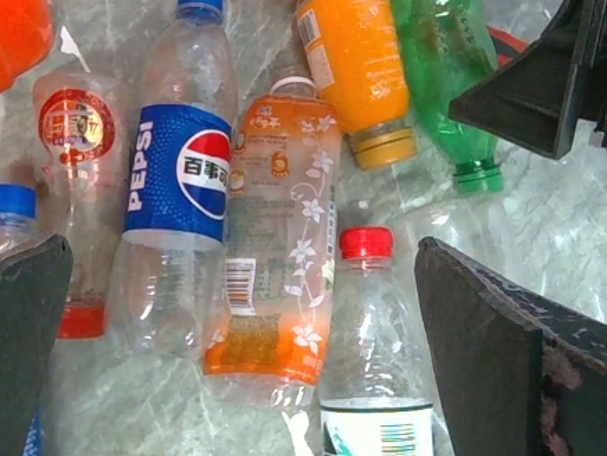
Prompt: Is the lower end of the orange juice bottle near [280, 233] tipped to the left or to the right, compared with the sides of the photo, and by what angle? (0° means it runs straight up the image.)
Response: left by 5 degrees

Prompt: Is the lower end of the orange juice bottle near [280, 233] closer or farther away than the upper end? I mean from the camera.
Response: closer

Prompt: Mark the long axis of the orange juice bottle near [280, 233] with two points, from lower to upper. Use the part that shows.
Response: [264, 405] and [296, 68]

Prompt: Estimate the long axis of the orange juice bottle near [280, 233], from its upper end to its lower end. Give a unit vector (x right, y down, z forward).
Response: [-0.08, 0.96, -0.28]

